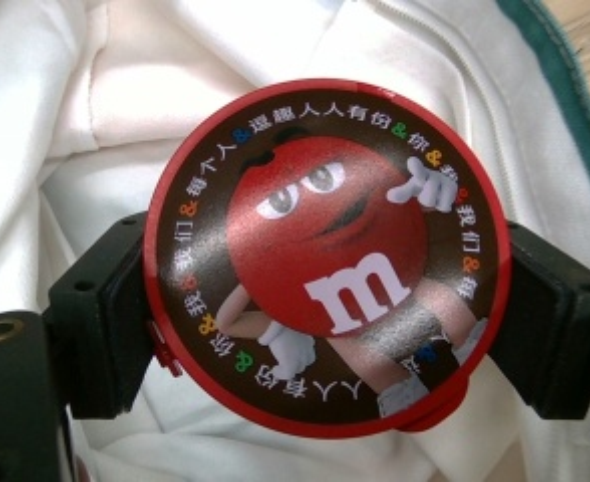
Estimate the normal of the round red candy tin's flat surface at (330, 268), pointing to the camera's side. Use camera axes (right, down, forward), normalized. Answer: (0.02, -0.19, -0.98)
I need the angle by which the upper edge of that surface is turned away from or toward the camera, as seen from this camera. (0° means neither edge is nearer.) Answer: away by 8 deg
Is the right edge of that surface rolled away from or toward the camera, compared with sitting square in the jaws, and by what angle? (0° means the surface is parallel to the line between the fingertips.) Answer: 0 deg
